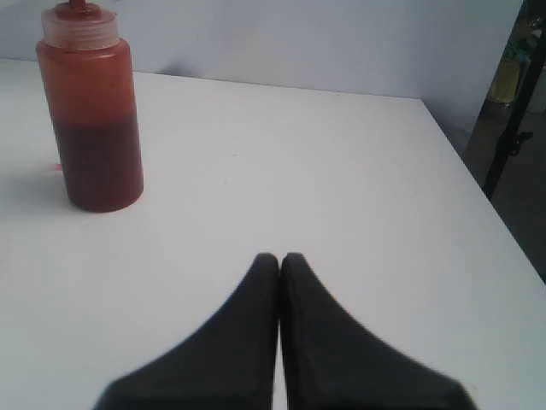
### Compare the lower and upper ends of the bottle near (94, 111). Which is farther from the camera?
the lower end

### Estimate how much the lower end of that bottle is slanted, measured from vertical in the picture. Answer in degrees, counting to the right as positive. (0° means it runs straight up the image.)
7

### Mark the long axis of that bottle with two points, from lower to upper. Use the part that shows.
(107, 211) and (80, 0)

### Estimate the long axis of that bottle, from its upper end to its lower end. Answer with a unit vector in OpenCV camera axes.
x=-0.09, y=0.84, z=0.53

